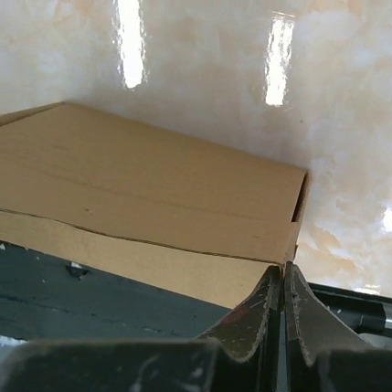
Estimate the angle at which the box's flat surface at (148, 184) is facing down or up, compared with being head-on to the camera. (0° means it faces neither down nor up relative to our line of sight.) 57° up
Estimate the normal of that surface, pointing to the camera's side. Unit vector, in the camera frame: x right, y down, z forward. x=0.05, y=-0.82, z=-0.57
